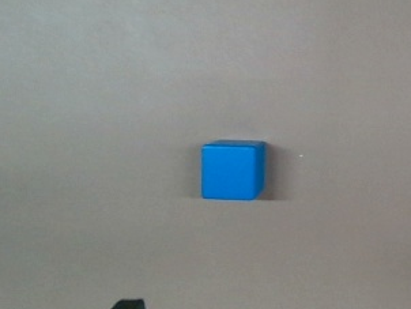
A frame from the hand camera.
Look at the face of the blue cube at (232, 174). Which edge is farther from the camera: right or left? Left.
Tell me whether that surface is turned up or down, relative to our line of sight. Down.
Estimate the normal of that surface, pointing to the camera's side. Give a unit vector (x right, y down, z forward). (-0.26, 0.12, -0.96)
